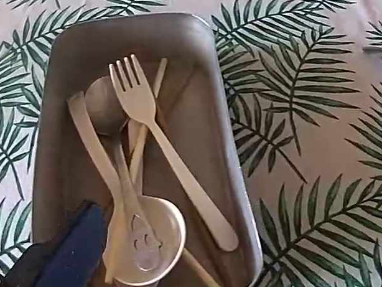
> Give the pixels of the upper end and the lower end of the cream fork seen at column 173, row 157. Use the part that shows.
column 116, row 60 and column 234, row 249
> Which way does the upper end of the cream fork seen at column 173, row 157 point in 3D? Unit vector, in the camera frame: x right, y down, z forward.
x=-0.52, y=-0.80, z=0.32
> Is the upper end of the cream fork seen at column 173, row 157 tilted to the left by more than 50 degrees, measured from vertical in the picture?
no
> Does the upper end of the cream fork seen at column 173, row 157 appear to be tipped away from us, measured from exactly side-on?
yes
